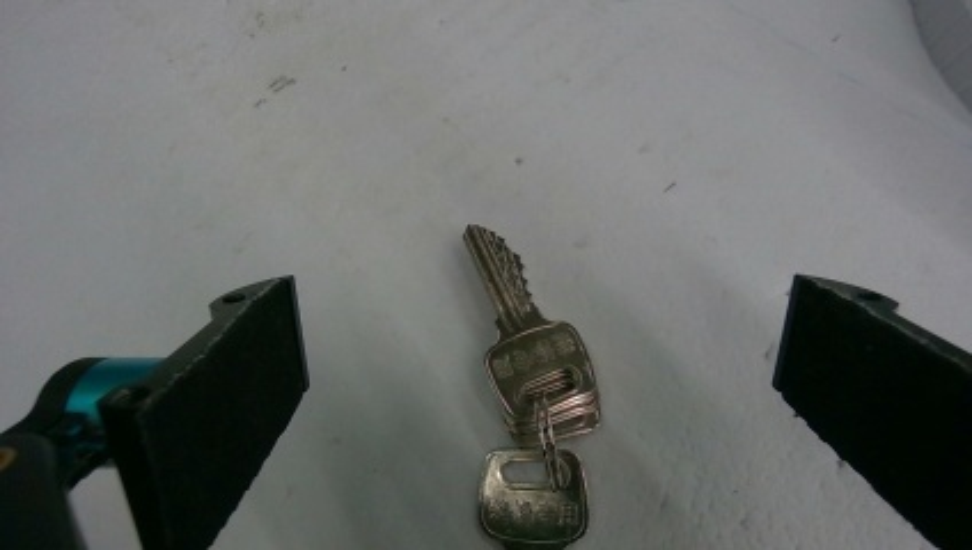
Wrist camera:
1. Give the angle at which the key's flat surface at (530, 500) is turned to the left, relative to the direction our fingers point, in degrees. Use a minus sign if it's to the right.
6
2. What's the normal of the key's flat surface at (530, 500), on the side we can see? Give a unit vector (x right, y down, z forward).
(-0.07, -0.35, -0.93)
